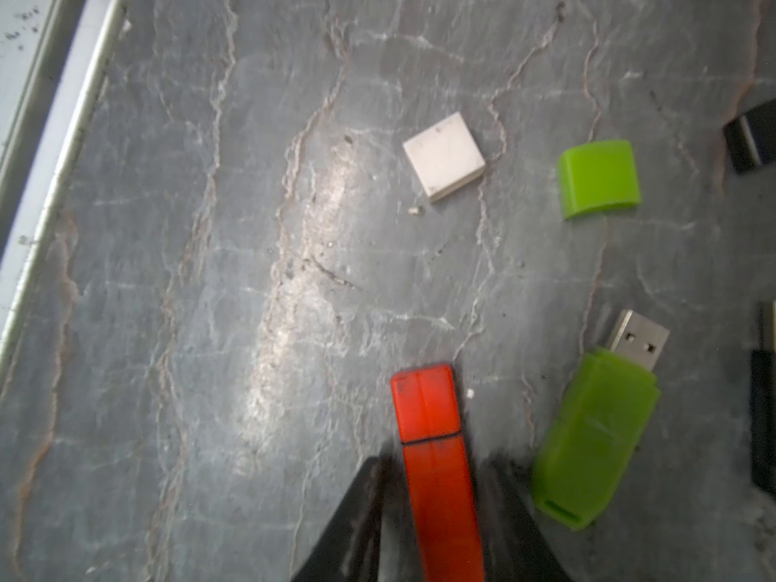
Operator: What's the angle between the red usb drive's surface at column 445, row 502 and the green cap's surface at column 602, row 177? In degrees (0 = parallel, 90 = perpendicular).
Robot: 4°
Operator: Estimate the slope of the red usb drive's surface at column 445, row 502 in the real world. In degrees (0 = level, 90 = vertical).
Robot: 5°
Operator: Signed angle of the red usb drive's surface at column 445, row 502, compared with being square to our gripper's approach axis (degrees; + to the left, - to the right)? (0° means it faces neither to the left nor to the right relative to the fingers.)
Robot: 4
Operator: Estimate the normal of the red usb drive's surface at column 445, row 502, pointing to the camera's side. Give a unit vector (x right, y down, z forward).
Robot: x=-0.20, y=-0.07, z=-0.98
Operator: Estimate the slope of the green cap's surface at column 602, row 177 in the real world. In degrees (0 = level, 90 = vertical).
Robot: 1°
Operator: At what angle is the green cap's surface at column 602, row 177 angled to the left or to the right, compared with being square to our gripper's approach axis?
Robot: 2° to the left
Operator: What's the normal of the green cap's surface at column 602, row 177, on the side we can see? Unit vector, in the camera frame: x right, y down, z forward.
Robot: x=-0.18, y=0.00, z=-0.98
